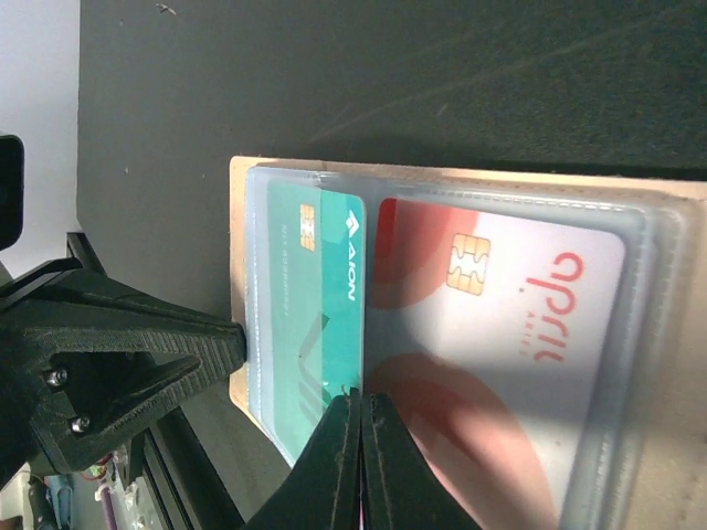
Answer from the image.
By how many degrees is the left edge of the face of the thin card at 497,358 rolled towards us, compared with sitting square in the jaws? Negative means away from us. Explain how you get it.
Normal (right, down, forward): x=-0.74, y=0.06, z=-0.67
Line between the fingertips: x=1.00, y=-0.01, z=-0.01
Result: -47
